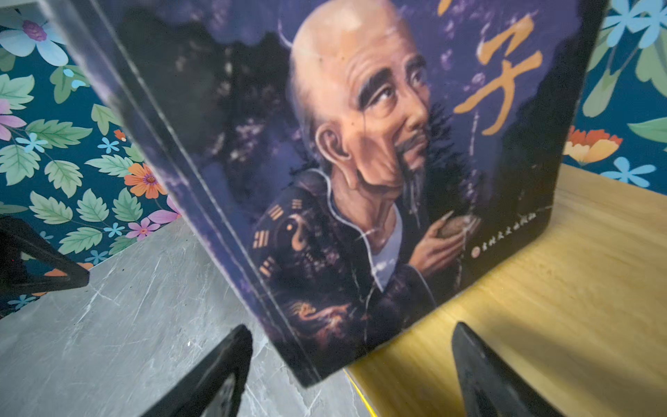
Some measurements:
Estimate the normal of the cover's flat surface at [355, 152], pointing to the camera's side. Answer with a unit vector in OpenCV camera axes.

[0.27, 0.37, -0.89]

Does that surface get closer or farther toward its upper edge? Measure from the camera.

Closer.

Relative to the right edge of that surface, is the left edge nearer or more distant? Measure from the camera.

Nearer.

